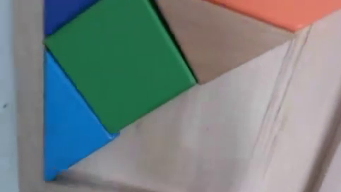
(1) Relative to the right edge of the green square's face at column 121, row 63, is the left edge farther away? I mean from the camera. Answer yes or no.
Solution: Yes
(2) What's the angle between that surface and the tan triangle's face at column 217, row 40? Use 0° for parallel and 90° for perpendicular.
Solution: 4°
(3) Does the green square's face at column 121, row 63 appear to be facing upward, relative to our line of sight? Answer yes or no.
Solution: No
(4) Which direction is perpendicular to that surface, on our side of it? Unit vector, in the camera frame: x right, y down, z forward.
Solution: [-0.22, 0.24, -0.95]
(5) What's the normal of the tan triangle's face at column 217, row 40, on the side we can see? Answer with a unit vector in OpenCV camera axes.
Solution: [-0.20, 0.31, -0.93]
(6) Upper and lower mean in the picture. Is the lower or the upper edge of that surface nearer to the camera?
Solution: Upper
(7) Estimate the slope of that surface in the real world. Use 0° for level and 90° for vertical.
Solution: 7°
